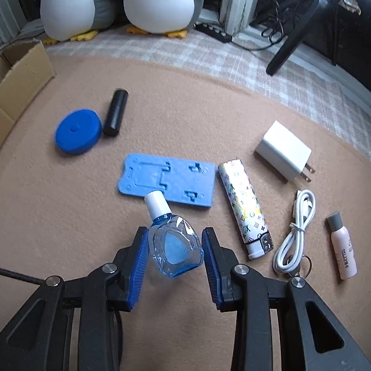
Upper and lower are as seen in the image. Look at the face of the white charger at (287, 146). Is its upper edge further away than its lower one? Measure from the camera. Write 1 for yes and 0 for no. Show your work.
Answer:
Normal (right, down, forward): (0.00, -0.31, -0.95)
Result: 1
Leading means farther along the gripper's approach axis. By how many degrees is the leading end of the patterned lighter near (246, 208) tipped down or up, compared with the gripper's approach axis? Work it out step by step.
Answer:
Ends: upper (228, 160); lower (261, 256)
Axis, lower to upper (right, down, forward): (-0.29, -0.91, 0.29)
Fingers: (-0.05, -0.27, 0.96)
Result: up by 56 degrees
